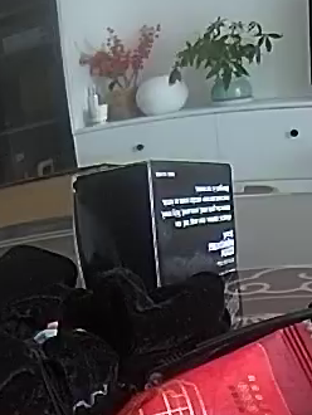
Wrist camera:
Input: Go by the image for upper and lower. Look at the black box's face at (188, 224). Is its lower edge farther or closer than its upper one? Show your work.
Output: Normal (right, down, forward): (0.91, -0.10, -0.40)
Result: closer
